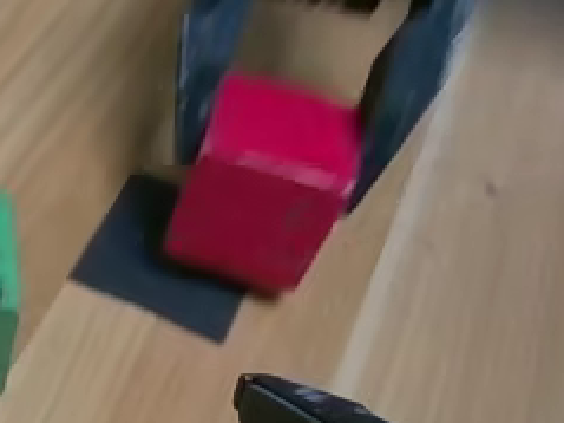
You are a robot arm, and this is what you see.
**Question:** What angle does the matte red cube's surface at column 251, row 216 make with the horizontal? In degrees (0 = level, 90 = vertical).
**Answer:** 90°

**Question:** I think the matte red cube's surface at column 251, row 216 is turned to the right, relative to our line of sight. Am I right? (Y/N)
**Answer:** N

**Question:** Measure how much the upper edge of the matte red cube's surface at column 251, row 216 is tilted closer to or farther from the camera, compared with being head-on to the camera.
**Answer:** closer by 40°

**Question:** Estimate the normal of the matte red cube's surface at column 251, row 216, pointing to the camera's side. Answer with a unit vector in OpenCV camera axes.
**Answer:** x=-0.17, y=0.63, z=-0.76

